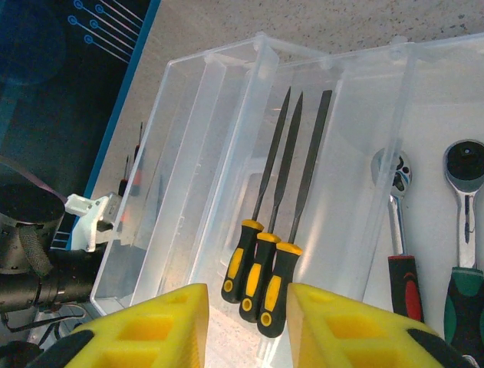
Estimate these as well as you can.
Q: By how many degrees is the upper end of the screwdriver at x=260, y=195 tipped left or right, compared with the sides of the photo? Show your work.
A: Ends: upper x=291, y=88; lower x=230, y=302
Result: 16 deg right.
